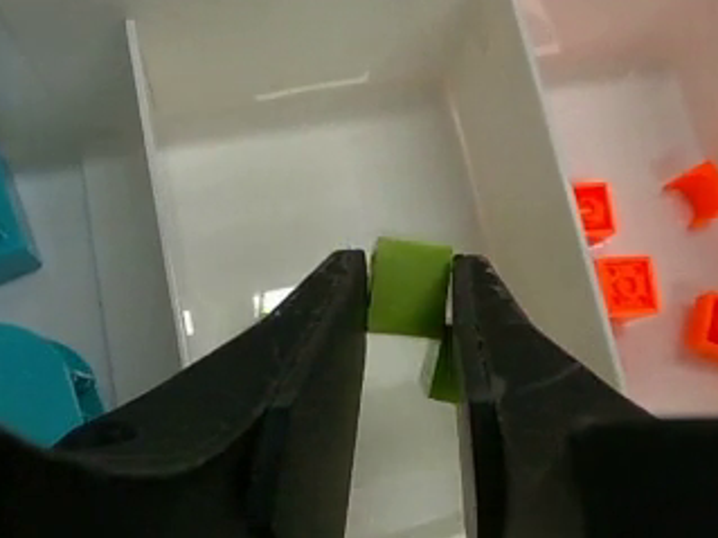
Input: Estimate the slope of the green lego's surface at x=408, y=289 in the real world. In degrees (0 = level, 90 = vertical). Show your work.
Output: Normal (right, down, forward): (0.01, -0.16, -0.99)
Up: (0.10, -0.21, -0.97)
Result: 6°
